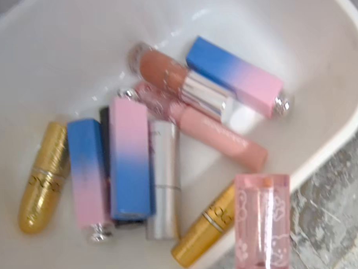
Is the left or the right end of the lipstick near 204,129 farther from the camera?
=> Left
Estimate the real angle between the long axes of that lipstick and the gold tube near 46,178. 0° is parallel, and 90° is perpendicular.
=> 76 degrees
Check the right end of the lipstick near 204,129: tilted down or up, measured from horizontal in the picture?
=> Down
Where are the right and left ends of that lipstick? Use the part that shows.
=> 264,164 and 134,88
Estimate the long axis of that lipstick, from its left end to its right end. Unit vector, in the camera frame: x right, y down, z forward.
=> (0.82, 0.43, -0.36)
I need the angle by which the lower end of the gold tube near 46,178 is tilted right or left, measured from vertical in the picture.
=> 17 degrees left
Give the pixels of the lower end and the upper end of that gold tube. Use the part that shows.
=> 29,234 and 62,124
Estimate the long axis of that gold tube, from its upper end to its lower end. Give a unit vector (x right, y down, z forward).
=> (-0.30, 0.92, -0.25)
